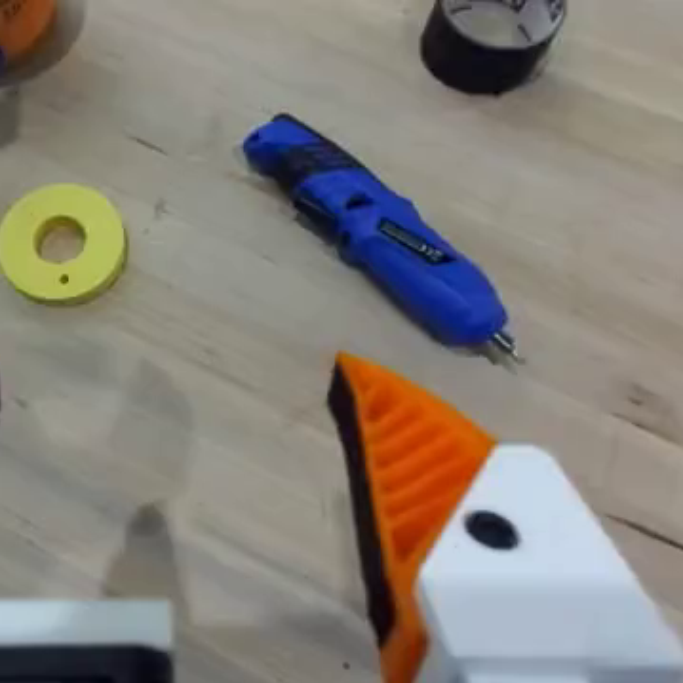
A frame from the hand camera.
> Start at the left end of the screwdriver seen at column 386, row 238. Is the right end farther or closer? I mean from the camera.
Closer
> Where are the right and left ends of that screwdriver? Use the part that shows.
column 519, row 362 and column 261, row 122
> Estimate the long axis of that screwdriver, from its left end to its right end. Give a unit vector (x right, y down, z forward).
(0.67, 0.72, -0.15)
